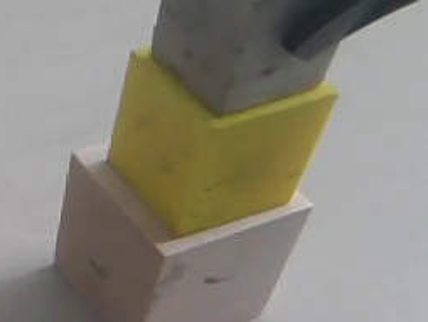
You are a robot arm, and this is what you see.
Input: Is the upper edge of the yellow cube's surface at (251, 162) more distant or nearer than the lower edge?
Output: Nearer.
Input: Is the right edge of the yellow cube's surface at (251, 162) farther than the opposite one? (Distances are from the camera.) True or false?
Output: True.
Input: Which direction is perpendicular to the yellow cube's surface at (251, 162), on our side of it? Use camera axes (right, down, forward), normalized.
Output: [0.57, 0.60, -0.56]
